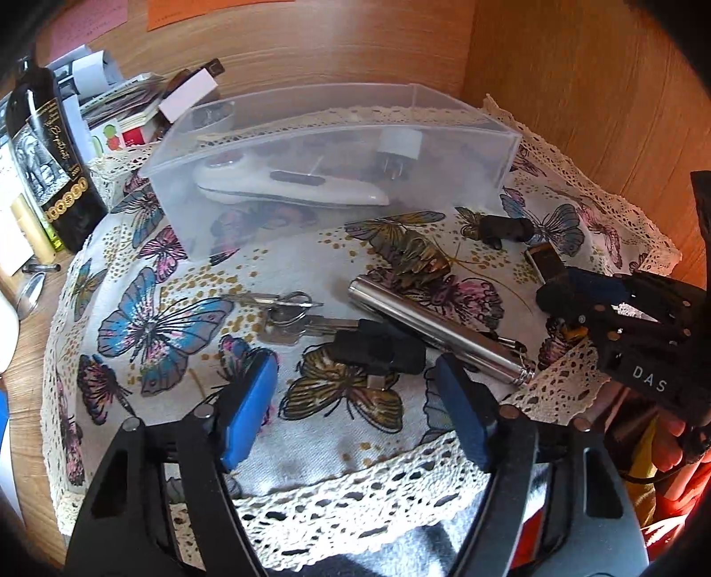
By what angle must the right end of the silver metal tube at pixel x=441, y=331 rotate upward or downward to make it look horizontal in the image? Turn it 28 degrees upward.
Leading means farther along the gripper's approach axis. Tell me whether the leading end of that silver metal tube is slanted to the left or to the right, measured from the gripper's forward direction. To the left.
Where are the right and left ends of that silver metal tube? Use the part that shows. x=531, y=379 and x=350, y=283
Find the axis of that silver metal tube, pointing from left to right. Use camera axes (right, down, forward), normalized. [0.84, 0.45, -0.29]
